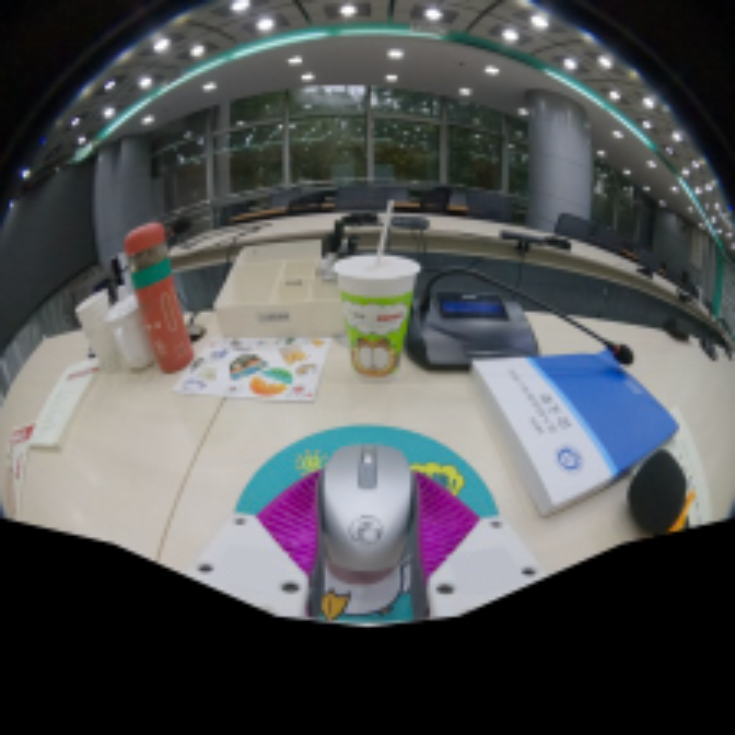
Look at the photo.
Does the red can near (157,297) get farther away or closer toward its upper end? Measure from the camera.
Closer.
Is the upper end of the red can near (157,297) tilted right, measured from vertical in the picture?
No.
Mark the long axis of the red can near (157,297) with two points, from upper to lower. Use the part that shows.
(144,225) and (180,368)
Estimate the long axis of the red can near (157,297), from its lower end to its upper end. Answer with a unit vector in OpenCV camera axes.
(-0.02, -0.84, -0.55)
